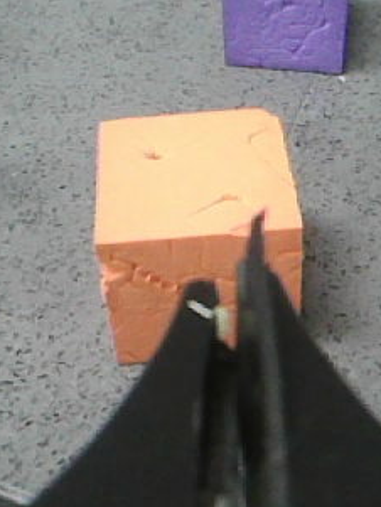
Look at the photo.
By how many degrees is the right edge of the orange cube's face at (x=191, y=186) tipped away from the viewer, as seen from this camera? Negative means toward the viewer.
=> -3
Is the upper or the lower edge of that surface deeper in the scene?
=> Upper
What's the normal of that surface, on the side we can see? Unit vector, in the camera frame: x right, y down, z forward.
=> [-0.04, -0.67, -0.74]
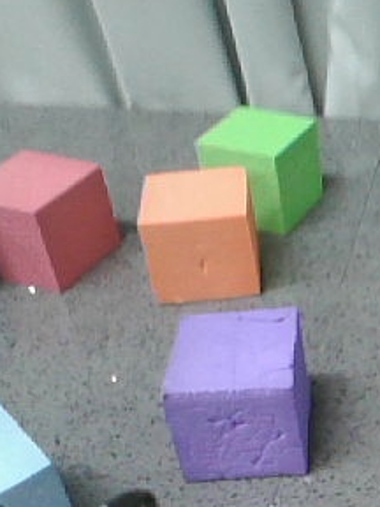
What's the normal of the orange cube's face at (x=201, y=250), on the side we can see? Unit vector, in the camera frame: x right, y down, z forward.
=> [-0.05, 0.57, -0.82]
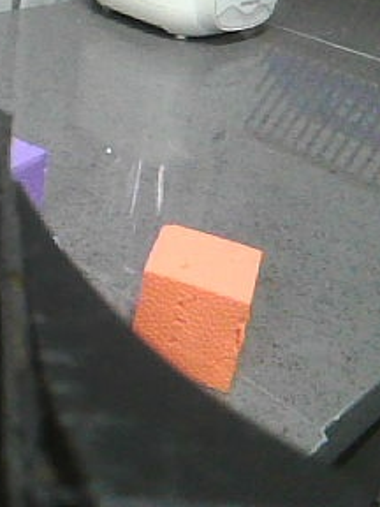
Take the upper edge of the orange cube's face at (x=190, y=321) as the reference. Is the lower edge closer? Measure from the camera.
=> No
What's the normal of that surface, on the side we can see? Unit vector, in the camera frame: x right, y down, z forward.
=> [-0.20, 0.48, -0.86]
